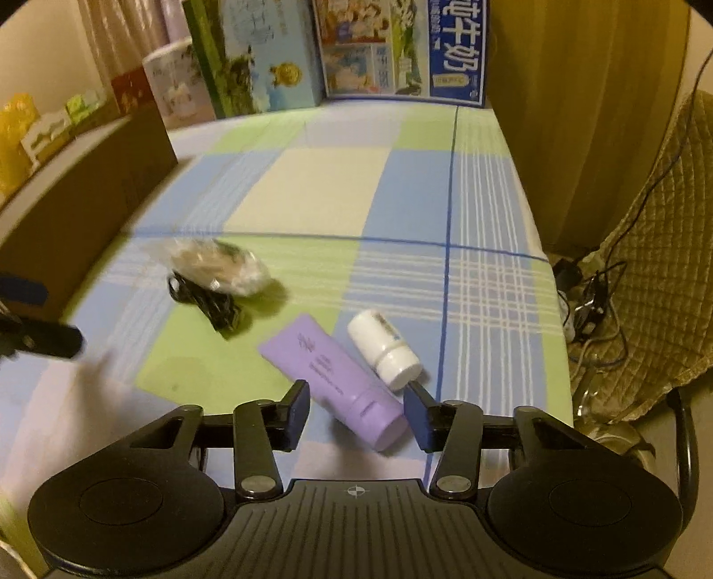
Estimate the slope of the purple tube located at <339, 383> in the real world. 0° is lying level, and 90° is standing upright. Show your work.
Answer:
Ends: left <281, 324>; right <399, 440>
Axis, right to left (right, down, forward): (-0.63, -0.43, 0.64)
Up: (-0.09, -0.63, -0.77)
Result: 10°
